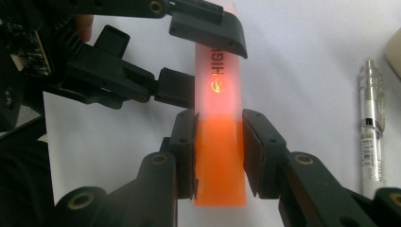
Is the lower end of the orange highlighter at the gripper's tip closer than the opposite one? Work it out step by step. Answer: Ends: lower column 221, row 205; upper column 217, row 43
Axis, upper to lower (right, down, forward): [0.00, 0.97, -0.24]
Result: Yes.
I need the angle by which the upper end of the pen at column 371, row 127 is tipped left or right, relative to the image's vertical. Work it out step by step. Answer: Ends: upper column 371, row 58; lower column 372, row 198
Result: 0 degrees.
